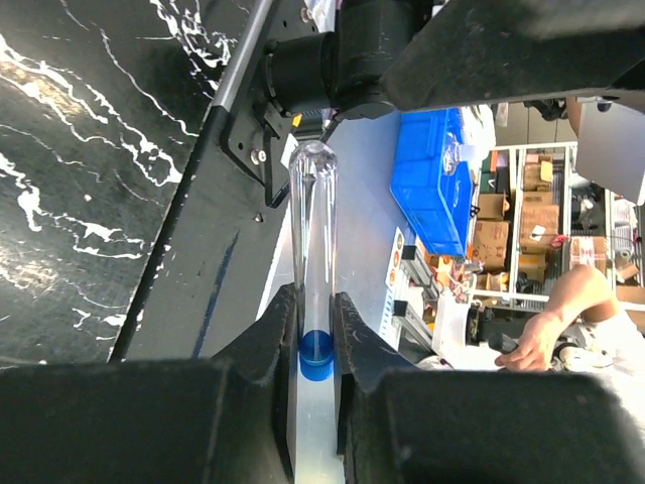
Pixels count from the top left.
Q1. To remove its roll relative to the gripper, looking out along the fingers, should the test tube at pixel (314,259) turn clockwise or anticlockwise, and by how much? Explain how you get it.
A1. Ends: upper (313,140); lower (316,380)
Axis, lower to upper (right, down, forward): x=0.00, y=-0.86, z=-0.50
Fingers: x=0.01, y=-0.76, z=0.66
Result: turn it 1 deg clockwise

